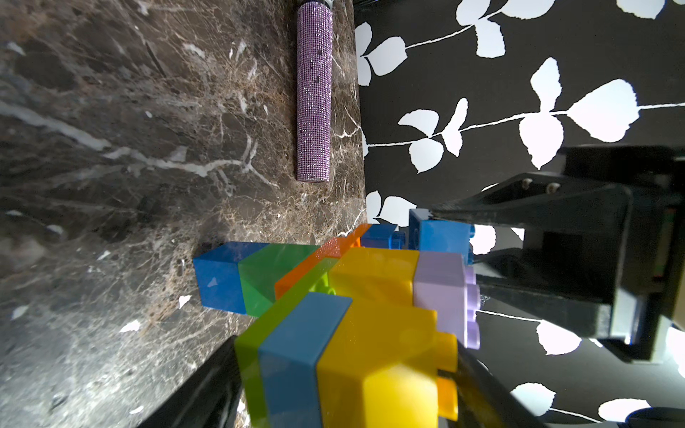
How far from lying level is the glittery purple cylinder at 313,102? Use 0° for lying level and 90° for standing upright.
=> 2°.
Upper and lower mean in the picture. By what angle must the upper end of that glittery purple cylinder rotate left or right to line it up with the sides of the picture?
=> Turn it right by 1°.
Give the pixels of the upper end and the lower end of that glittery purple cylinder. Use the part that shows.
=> 312,0 and 314,182
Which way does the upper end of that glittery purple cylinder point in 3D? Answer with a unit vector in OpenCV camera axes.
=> x=-0.01, y=-1.00, z=-0.04
